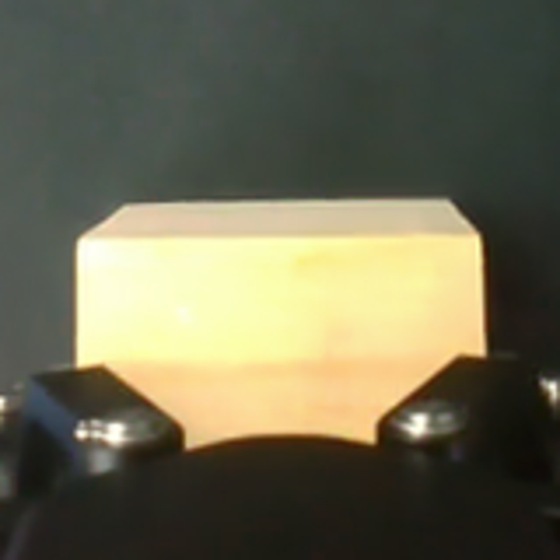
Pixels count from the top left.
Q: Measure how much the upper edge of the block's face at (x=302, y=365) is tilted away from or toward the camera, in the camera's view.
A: Toward the camera by 4 deg.
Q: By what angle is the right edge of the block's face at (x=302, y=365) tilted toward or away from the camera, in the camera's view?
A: Away from the camera by 17 deg.
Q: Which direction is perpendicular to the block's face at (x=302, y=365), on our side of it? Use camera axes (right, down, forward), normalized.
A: x=0.29, y=0.01, z=-0.96
